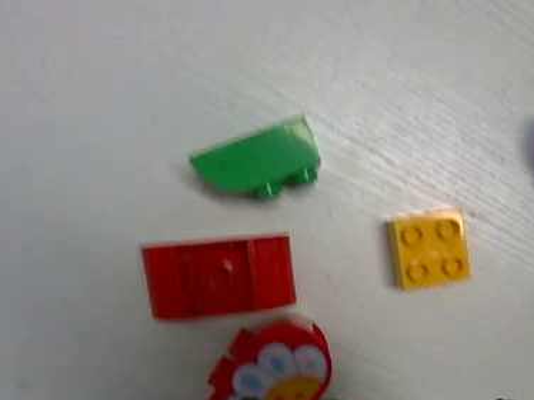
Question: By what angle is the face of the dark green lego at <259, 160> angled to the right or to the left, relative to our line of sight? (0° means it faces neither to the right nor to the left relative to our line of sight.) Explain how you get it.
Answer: Normal (right, down, forward): [-0.02, -0.06, -1.00]
Result: 2° to the left

